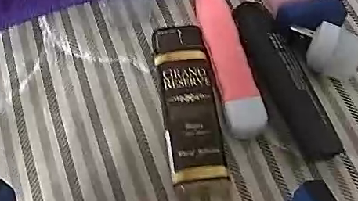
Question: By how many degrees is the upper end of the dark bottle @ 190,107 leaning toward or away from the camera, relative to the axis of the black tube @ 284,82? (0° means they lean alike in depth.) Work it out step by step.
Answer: Ends: upper 175,25; lower 205,190
Axis, lower to upper (right, down, forward): (-0.15, -0.86, 0.49)
Other ends: upper 240,4; lower 326,161
Other axis, lower to upper: (-0.37, -0.85, 0.39)
Result: 7 degrees away

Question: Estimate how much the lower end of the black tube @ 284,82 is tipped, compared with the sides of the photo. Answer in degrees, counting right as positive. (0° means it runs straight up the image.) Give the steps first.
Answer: Ends: lower 326,161; upper 240,4
Result: 28

